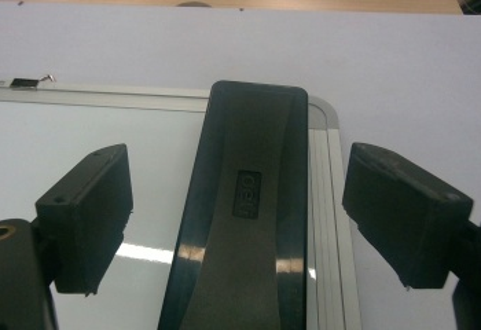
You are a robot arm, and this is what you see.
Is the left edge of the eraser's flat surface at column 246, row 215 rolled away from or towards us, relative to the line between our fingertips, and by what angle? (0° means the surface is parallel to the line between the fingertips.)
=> away from us by 2°
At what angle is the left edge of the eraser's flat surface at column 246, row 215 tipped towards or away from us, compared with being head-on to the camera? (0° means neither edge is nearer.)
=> towards us by 4°
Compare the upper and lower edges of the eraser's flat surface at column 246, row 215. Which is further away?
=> the upper edge
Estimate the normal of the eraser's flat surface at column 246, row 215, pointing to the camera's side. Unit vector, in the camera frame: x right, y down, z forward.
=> x=0.04, y=-0.49, z=-0.87
